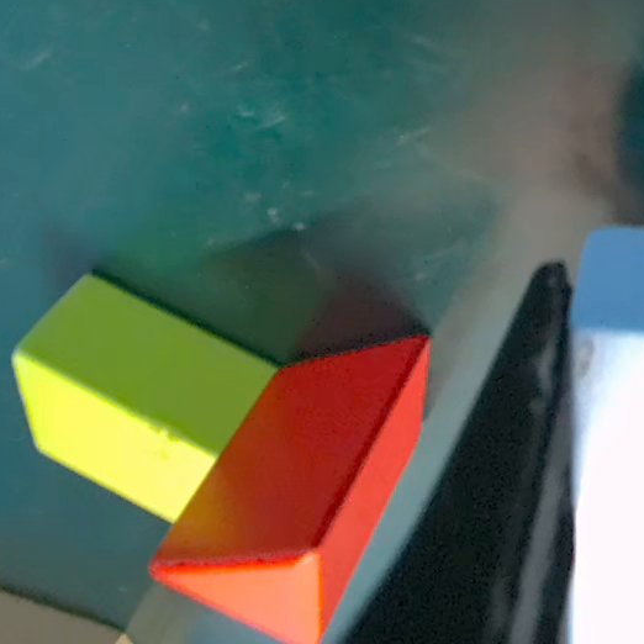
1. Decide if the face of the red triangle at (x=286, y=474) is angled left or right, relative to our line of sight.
Left.
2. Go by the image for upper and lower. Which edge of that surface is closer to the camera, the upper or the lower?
The lower edge.
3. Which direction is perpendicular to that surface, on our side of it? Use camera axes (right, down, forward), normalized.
[-0.52, -0.66, -0.55]
